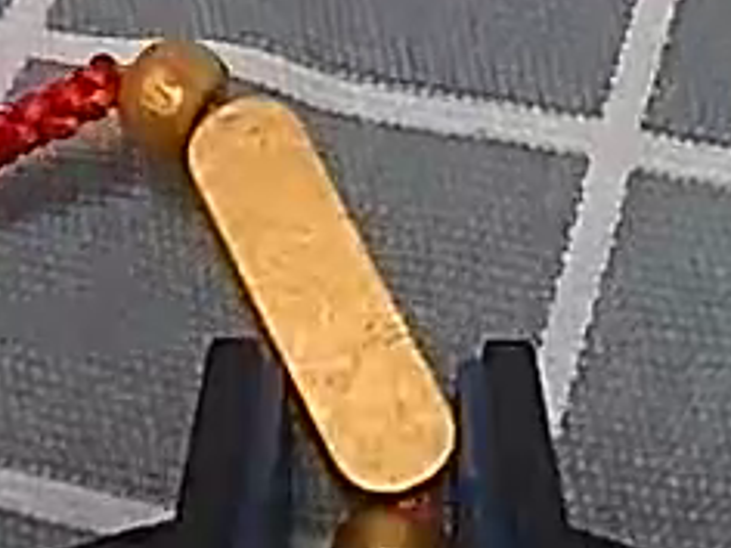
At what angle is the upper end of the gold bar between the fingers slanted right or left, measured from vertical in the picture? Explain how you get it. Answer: Ends: upper <222, 103>; lower <421, 488>
Result: left by 27 degrees
